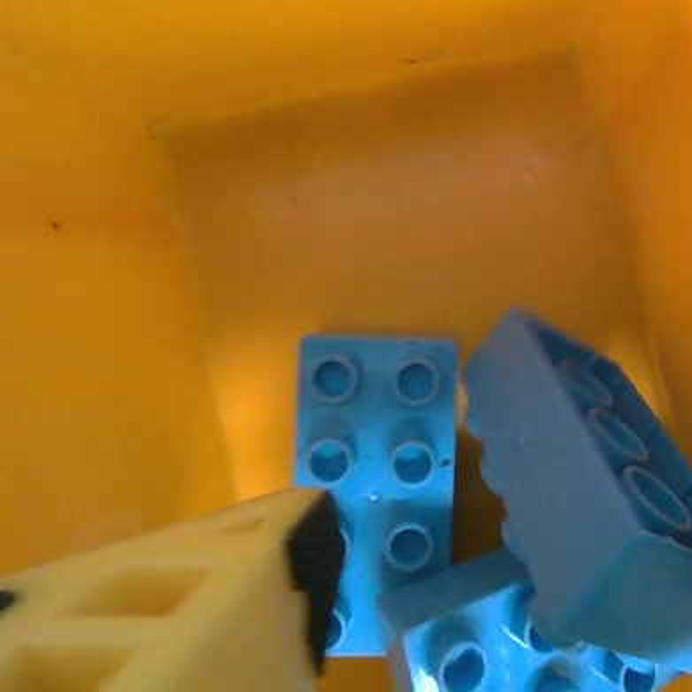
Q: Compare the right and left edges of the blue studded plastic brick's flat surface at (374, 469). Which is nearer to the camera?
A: The right edge.
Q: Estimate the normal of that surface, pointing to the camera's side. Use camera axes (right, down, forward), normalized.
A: (-0.20, 0.06, -0.98)
